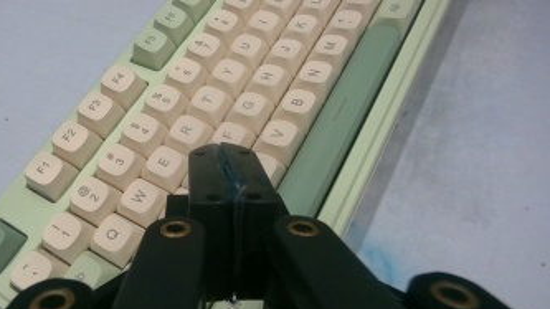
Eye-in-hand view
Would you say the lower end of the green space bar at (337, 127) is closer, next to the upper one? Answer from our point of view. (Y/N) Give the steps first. Ends: lower (291, 213); upper (391, 26)
Axis, upper to lower (right, down, forward): [-0.44, 0.75, -0.50]
Result: Y
